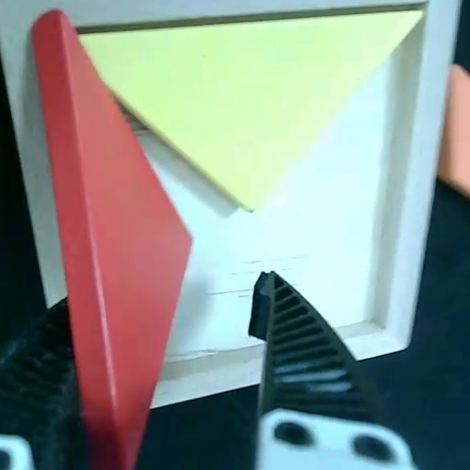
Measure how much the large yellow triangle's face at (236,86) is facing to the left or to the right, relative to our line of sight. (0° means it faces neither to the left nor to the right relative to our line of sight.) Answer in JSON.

{"direction": "right", "degrees": 24}

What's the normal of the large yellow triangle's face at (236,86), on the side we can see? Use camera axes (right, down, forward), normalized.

(0.41, 0.33, -0.85)

